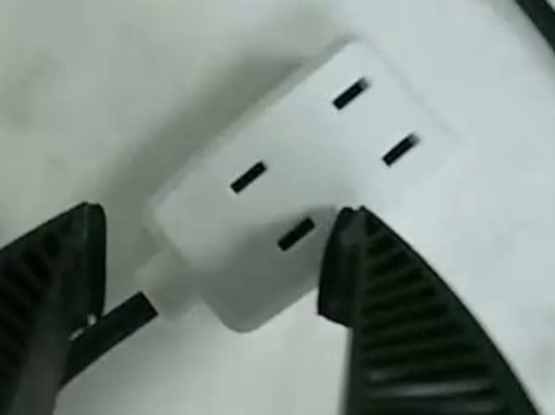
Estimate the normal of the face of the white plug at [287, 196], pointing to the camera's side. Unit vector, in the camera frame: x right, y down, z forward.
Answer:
[0.11, -0.03, -0.99]
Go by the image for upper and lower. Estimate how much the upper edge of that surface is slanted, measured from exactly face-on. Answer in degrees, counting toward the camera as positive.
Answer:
-3
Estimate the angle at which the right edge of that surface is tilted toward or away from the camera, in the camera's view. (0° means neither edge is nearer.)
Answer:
7° away.
